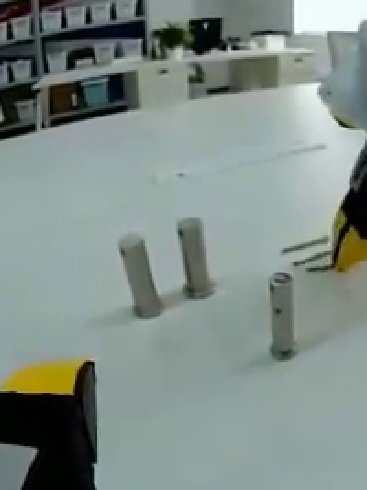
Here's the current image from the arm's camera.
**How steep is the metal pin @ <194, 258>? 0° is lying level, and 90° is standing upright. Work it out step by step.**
Ends: upper <187, 218>; lower <202, 298>
Axis, lower to upper (right, down, forward): (-0.15, -0.86, -0.49)
Up: (-0.14, -0.85, -0.51)
Result: 88°

